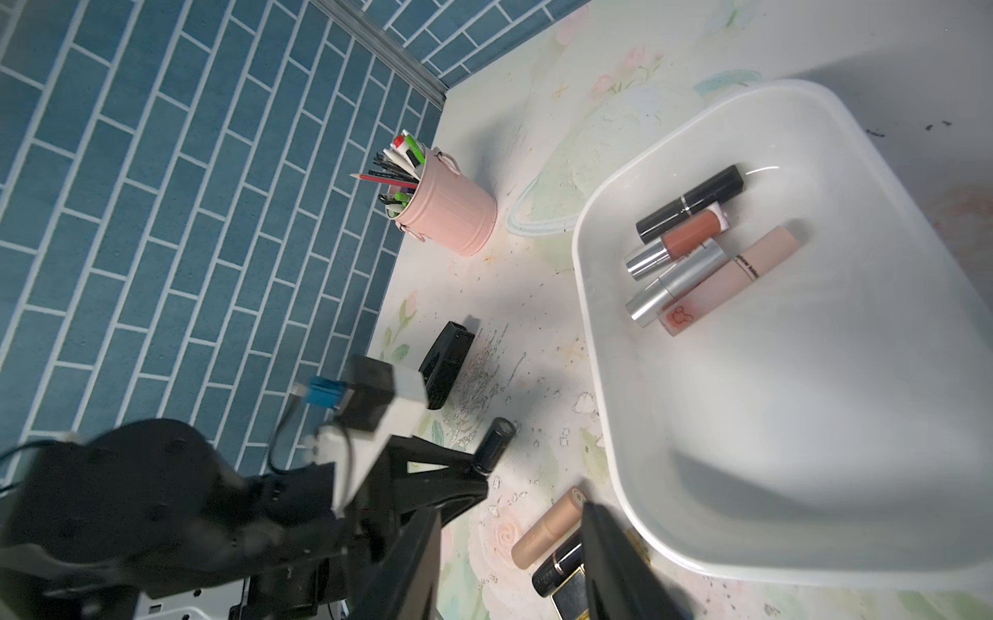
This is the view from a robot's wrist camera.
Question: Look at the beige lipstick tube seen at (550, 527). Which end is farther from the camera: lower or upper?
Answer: Lower

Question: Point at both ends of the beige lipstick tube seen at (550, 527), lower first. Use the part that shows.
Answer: (515, 563) and (583, 494)

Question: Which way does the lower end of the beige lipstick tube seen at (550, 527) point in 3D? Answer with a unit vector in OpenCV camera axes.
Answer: (-0.57, 0.76, 0.30)

